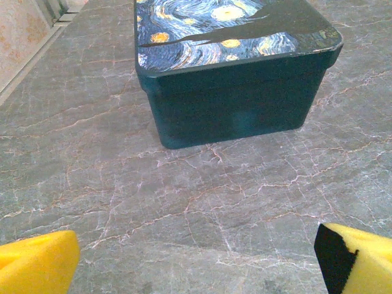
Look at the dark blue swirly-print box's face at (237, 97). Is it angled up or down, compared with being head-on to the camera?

Down

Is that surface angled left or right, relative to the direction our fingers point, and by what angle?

Right by 10 deg

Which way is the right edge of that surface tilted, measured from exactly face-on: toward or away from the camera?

Away

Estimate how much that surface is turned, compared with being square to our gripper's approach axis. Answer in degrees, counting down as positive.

30

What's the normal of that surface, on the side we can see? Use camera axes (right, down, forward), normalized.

[0.16, 0.81, -0.56]

